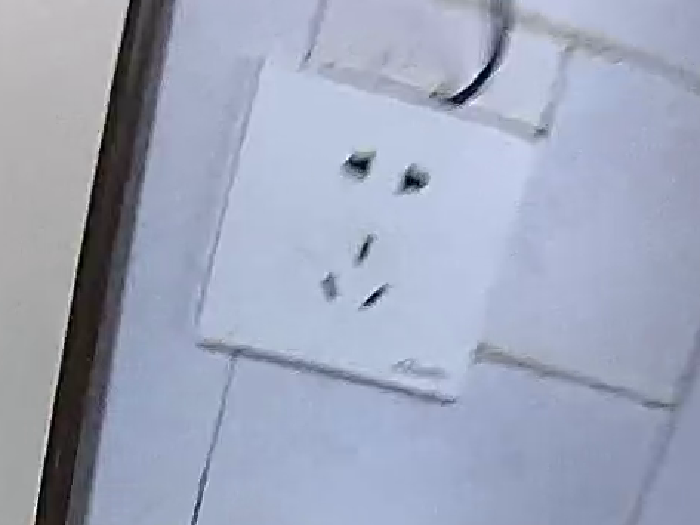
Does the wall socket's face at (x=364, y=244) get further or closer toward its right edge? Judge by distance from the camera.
Further.
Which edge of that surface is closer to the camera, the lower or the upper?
Upper.
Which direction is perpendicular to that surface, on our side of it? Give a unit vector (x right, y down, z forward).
x=0.16, y=0.22, z=-0.96
